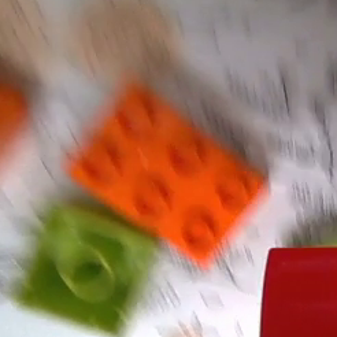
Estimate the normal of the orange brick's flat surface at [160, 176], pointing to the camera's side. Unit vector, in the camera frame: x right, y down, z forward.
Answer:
(-0.17, 0.12, -0.98)
